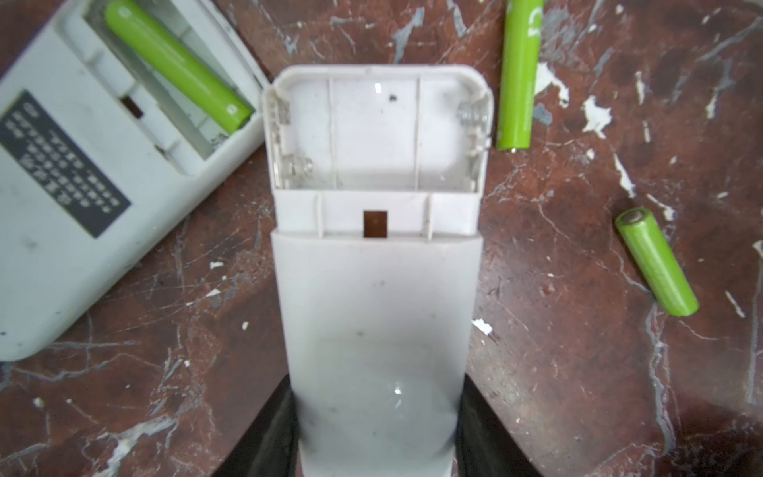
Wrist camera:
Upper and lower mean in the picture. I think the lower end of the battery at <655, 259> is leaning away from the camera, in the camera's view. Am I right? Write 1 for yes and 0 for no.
1
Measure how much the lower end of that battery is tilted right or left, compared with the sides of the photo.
right by 27 degrees
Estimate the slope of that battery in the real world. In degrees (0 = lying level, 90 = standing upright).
0 degrees
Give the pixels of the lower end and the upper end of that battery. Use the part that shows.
<684, 316> and <629, 209>
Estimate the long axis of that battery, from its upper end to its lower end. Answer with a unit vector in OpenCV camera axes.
x=0.61, y=0.76, z=0.20
